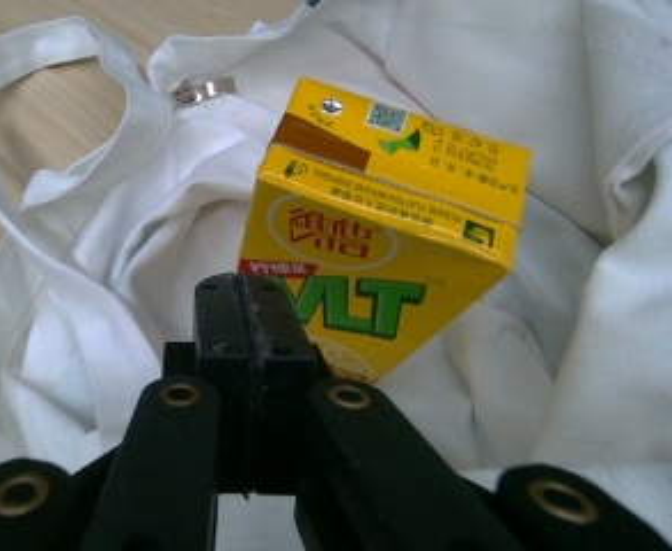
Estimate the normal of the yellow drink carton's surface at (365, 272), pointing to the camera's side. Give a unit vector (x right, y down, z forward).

[-0.22, 0.77, -0.60]

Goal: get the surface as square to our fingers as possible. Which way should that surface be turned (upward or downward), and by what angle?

turn it up by 39°

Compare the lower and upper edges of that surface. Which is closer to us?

upper

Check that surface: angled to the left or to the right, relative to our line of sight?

left

